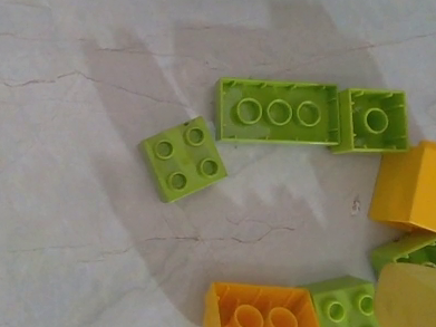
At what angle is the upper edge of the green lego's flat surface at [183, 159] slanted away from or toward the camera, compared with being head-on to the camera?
away by 4 deg
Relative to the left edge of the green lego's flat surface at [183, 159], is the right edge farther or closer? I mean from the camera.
farther
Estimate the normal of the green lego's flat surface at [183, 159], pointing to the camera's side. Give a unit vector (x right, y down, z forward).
x=0.23, y=-0.06, z=-0.97
